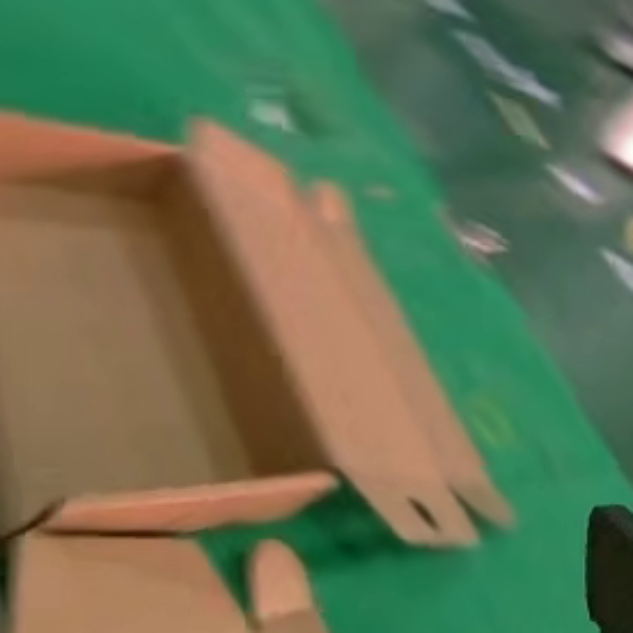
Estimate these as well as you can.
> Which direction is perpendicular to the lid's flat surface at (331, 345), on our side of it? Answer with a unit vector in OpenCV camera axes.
[0.79, -0.54, -0.31]
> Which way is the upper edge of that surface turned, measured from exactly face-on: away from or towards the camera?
away from the camera
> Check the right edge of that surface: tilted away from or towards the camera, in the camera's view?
away from the camera
